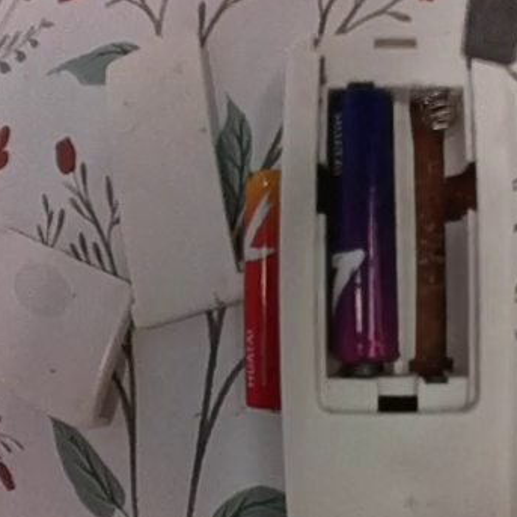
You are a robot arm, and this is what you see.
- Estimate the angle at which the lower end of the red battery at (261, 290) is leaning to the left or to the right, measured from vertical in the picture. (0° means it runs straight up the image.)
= 0°
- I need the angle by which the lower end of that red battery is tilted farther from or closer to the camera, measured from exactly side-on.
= 1° closer
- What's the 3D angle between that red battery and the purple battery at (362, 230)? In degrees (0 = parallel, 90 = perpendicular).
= 2°
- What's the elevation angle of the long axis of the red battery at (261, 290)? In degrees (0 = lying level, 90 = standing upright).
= 1°
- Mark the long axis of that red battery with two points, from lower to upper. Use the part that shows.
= (264, 409) and (263, 170)
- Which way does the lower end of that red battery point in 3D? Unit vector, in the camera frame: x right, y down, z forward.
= [0.00, 1.00, -0.07]
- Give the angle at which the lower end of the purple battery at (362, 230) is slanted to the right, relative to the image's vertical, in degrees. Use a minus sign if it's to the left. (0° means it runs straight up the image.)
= 0
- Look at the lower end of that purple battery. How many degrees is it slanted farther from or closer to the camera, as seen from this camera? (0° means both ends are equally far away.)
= 11° closer
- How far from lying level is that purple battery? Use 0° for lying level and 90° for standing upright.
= 2°
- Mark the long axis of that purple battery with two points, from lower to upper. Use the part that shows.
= (362, 376) and (364, 85)
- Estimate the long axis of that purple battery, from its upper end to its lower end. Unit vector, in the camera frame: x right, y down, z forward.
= [-0.02, 0.99, -0.12]
